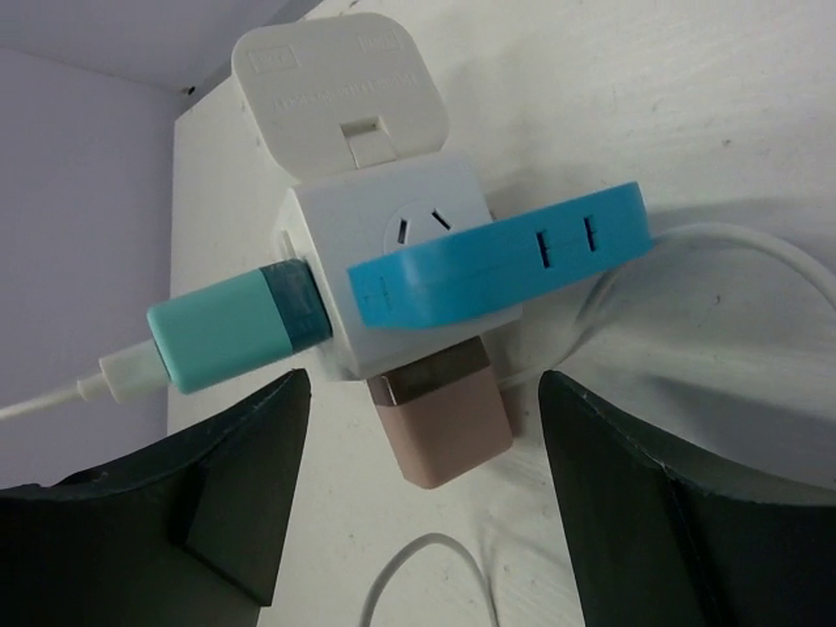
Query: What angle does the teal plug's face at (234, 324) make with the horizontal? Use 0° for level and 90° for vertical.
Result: 63 deg
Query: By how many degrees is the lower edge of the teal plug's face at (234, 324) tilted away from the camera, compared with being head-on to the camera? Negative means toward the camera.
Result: -7
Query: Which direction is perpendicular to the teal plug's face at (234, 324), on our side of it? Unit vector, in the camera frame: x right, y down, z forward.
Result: [0.17, -0.13, -0.98]
